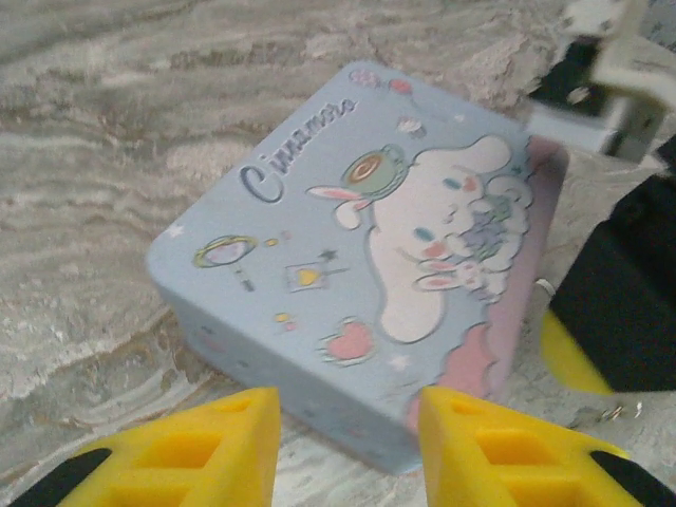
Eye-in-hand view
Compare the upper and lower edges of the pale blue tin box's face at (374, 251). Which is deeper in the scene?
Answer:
the upper edge
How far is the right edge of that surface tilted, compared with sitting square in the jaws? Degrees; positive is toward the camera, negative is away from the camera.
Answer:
-8
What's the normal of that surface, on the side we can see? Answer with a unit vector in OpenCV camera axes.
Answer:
(0.12, -0.56, -0.82)
